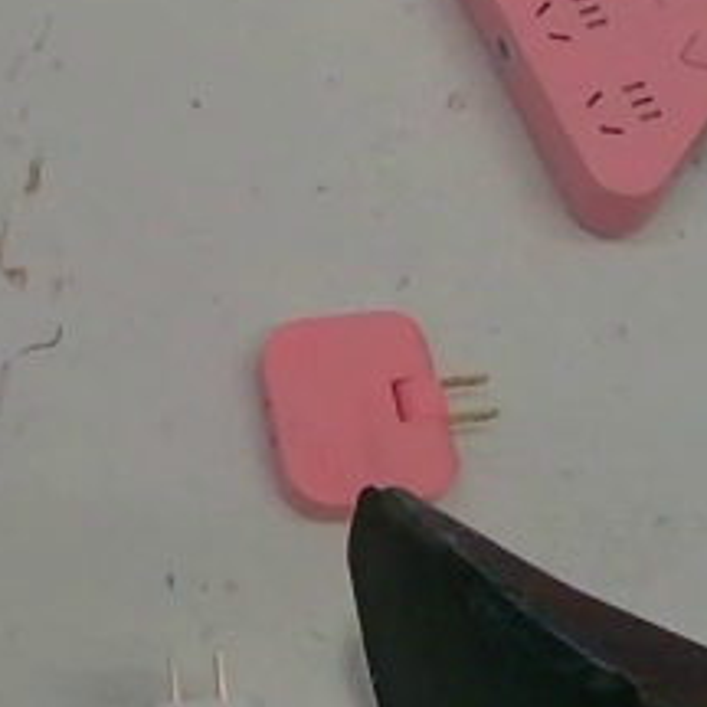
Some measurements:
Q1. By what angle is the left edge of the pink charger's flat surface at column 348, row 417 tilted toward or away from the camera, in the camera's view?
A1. 14 degrees toward

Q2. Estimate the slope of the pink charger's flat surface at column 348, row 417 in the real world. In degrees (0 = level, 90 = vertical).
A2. 2 degrees

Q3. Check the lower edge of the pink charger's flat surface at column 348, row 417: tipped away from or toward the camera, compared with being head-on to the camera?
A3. toward

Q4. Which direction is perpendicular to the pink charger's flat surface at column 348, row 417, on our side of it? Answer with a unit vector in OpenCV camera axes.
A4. x=0.23, y=-0.41, z=-0.88

